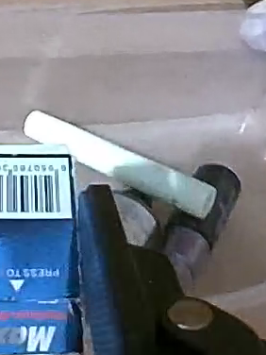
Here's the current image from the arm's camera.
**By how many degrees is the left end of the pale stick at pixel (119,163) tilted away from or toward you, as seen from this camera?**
25° away

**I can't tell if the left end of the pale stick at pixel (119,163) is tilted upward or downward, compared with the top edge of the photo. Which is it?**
up

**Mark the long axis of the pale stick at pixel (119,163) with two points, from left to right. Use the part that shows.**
(26,118) and (212,207)

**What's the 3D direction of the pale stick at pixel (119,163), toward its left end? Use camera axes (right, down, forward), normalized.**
x=-0.83, y=-0.41, z=0.38

